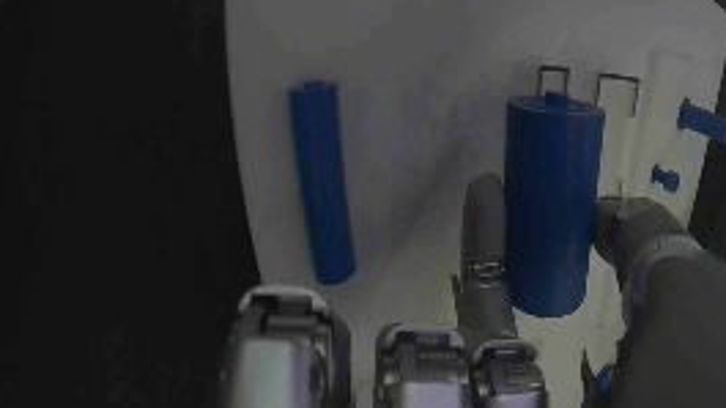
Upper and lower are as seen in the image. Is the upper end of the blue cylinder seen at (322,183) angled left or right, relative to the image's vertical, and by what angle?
left by 7 deg
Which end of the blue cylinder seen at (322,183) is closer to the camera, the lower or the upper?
upper
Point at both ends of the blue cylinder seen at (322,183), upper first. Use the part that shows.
(313,82) and (337,282)
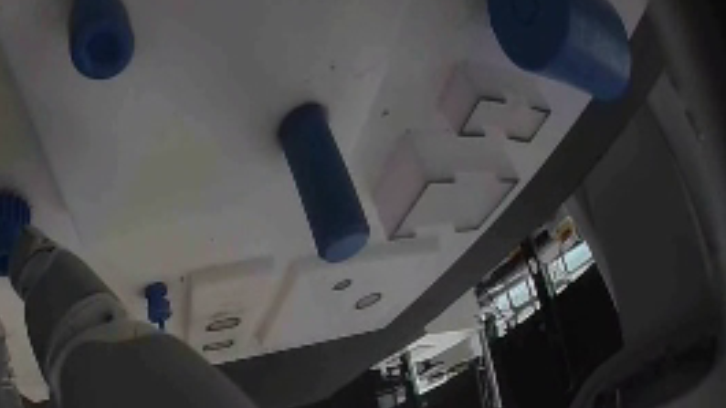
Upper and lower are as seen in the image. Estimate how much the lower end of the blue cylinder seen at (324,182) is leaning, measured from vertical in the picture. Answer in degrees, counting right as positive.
22
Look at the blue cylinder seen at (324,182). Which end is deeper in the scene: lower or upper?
upper
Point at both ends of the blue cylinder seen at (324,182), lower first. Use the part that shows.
(351,256) and (292,112)
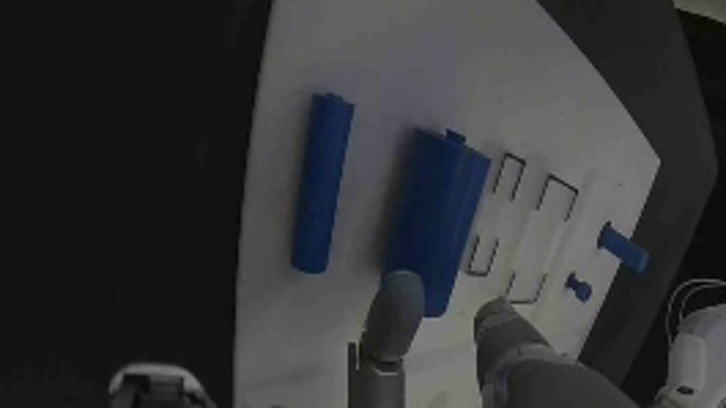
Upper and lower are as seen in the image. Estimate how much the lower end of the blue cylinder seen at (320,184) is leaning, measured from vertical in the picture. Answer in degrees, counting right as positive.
-10
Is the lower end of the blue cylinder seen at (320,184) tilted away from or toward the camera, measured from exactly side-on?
away
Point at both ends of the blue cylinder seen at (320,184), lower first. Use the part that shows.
(306,272) and (337,95)
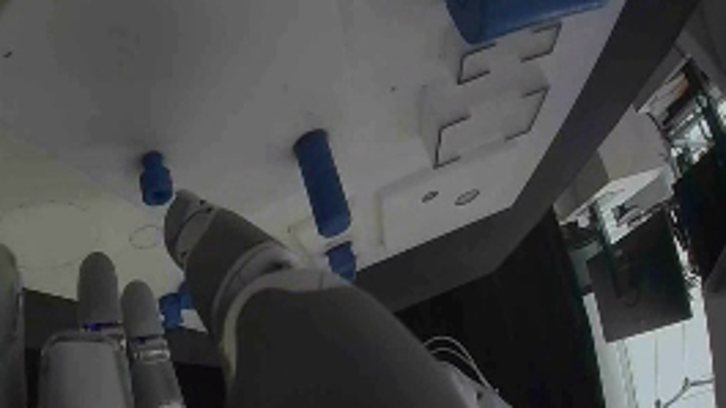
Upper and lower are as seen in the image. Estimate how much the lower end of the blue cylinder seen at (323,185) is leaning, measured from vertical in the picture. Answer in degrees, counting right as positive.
17
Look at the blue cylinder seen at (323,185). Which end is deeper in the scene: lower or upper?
upper
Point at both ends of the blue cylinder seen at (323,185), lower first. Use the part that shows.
(338,235) and (307,134)
